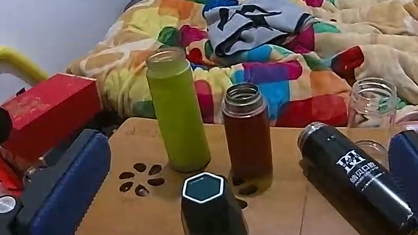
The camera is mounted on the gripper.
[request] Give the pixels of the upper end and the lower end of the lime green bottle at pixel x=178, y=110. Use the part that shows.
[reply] x=162, y=48 and x=195, y=170
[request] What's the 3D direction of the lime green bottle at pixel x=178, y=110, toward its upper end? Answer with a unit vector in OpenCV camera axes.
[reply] x=-0.19, y=-0.84, z=-0.51
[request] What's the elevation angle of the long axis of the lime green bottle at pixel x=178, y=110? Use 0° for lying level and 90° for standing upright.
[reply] 87 degrees
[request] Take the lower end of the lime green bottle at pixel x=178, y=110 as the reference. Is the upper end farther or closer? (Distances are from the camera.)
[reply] closer
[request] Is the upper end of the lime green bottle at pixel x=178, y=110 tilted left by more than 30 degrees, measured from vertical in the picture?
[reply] no
